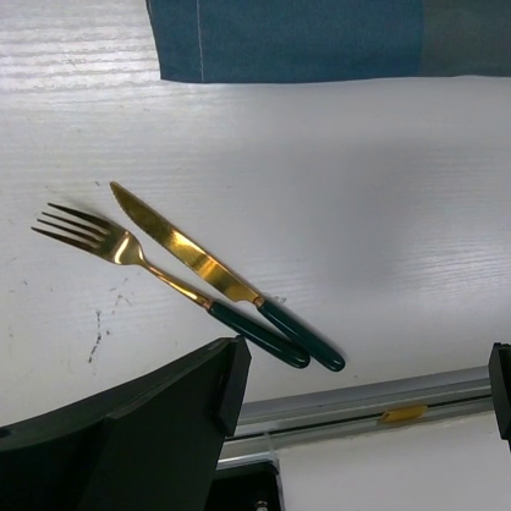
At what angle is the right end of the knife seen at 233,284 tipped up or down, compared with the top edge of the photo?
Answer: down by 36°
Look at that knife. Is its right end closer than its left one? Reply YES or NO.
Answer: NO
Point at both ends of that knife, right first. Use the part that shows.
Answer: 344,366 and 104,190
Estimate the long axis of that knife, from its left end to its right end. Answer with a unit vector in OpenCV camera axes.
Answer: [0.77, 0.61, 0.16]
